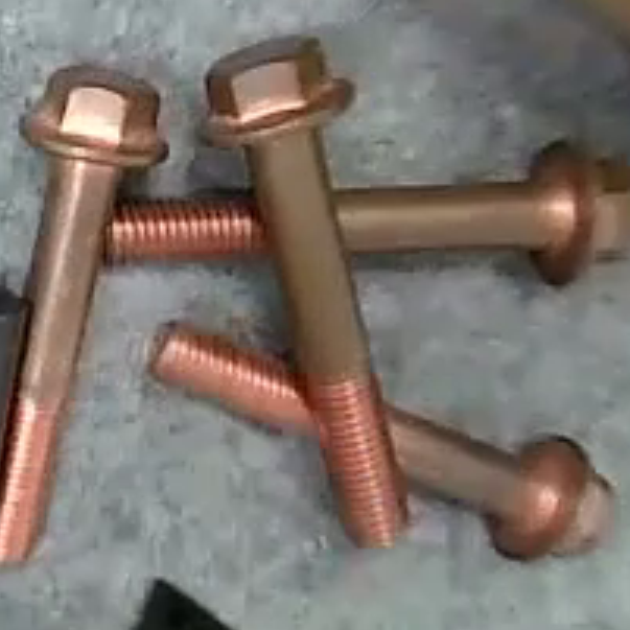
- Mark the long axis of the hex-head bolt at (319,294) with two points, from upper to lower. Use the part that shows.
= (255,44) and (384,544)
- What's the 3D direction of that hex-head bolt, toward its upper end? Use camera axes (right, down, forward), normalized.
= (-0.23, -0.88, -0.41)
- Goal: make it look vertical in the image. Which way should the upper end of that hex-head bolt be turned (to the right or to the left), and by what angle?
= Turn it right by 14 degrees
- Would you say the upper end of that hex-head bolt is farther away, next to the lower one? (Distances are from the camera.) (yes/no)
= No
